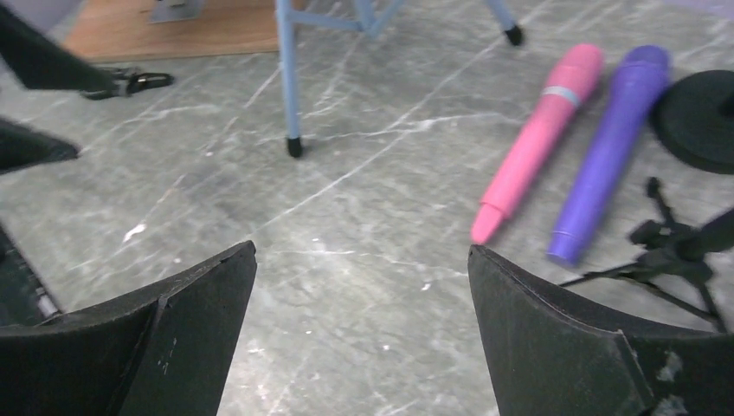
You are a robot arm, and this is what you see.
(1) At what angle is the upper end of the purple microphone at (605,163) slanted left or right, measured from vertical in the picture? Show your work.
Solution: Ends: upper (657,46); lower (560,263)
Result: 24° right.
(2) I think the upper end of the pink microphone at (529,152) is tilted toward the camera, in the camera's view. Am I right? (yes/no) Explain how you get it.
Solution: Ends: upper (594,45); lower (474,242)
Axis, lower to upper (right, down, forward): (0.55, -0.82, 0.13)
Result: No.
